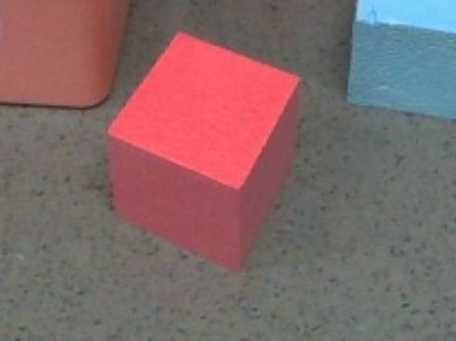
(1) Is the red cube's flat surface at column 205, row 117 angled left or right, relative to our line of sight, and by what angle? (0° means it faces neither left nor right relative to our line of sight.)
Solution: 0 deg
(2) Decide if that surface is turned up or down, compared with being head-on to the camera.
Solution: up
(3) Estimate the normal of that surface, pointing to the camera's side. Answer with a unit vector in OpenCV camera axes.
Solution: [0.01, -0.54, -0.84]
